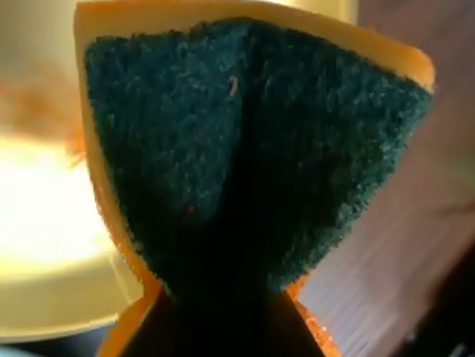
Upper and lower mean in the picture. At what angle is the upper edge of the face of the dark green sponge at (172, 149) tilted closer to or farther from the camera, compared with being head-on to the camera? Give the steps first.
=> Normal (right, down, forward): [0.14, 0.22, -0.97]
Result: closer by 10 degrees
